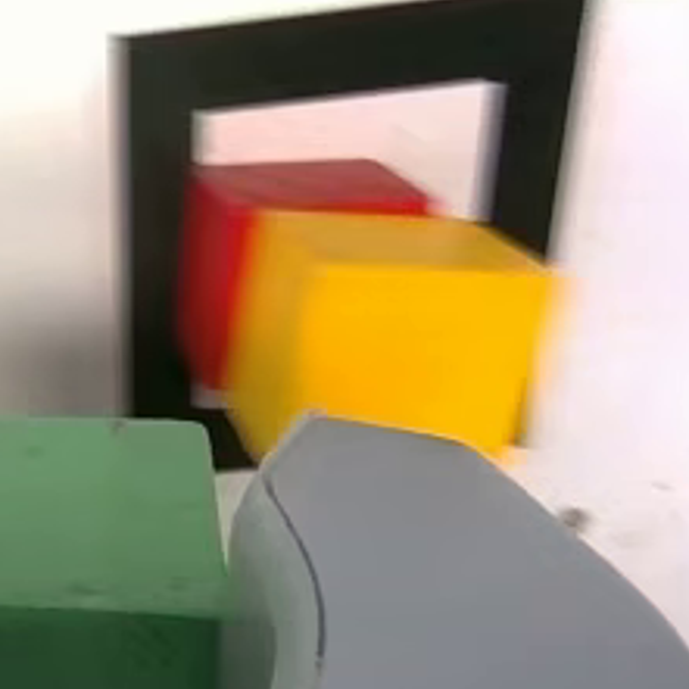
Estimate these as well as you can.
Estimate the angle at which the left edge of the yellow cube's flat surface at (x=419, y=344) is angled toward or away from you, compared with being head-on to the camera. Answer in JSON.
{"direction": "toward", "degrees": 19}
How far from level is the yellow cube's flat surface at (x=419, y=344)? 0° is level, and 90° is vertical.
5 degrees
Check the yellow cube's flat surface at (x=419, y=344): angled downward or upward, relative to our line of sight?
Down
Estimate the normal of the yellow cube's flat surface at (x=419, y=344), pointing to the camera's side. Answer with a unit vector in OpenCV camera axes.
[0.27, 0.27, -0.92]
